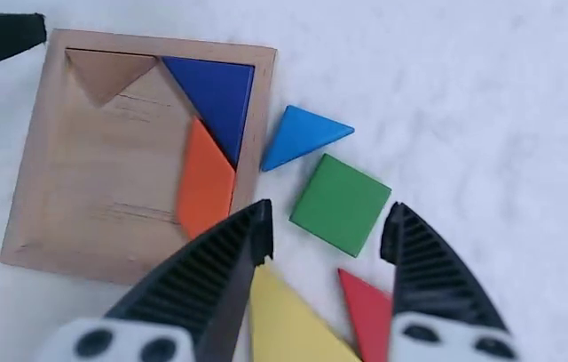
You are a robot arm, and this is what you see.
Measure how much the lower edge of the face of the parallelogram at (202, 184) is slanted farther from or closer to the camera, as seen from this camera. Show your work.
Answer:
Normal (right, down, forward): (-0.08, -0.02, -1.00)
Result: 1° closer to the camera.
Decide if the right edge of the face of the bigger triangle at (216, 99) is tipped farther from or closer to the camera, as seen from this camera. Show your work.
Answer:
Normal (right, down, forward): (-0.10, -0.03, -0.99)
Result: Closer to the camera.
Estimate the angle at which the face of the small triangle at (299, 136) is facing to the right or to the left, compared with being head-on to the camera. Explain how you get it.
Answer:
Normal (right, down, forward): (-0.12, -0.05, -0.99)
Result: 5° to the left.
